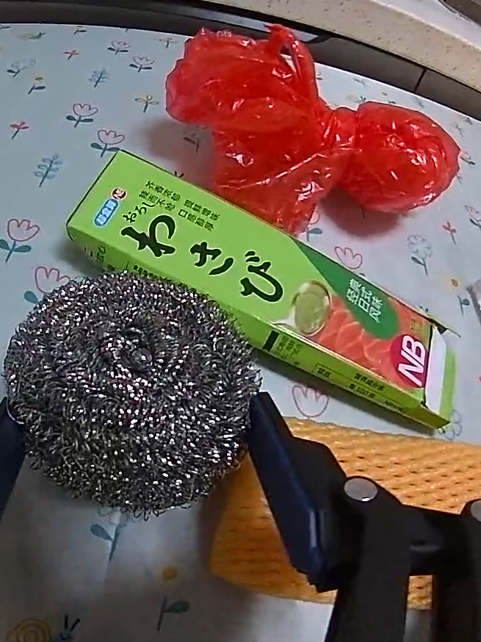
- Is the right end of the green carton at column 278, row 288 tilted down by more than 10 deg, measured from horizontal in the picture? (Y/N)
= Y
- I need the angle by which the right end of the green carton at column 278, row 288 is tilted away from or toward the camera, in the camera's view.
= 6 deg away.
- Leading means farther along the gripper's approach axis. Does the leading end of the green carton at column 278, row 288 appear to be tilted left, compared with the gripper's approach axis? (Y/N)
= Y
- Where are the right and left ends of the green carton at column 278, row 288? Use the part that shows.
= column 461, row 399 and column 86, row 184
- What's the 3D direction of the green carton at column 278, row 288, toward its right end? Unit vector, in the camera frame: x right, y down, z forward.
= x=0.87, y=0.49, z=0.04
